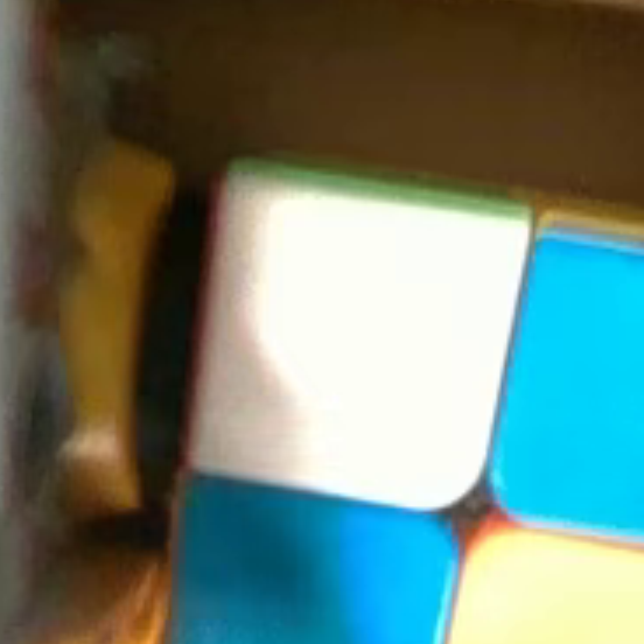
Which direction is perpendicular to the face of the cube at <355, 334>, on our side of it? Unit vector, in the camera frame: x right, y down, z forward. [-0.04, 0.10, -0.99]
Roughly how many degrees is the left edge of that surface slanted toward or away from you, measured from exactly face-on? 1 degree away.
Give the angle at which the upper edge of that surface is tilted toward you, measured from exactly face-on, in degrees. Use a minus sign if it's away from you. 7
